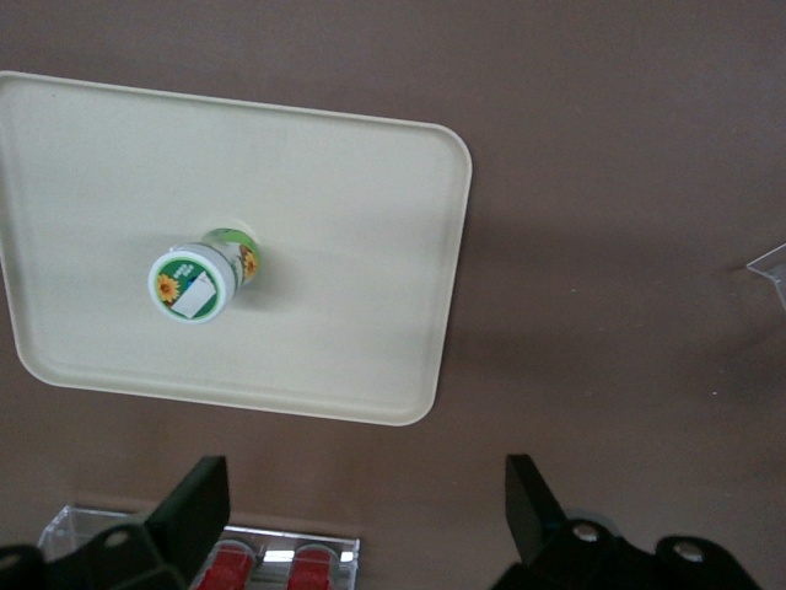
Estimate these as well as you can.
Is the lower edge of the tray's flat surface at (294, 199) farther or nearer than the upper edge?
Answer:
Farther
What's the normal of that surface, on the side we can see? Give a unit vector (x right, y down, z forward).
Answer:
(-0.03, 0.34, -0.94)
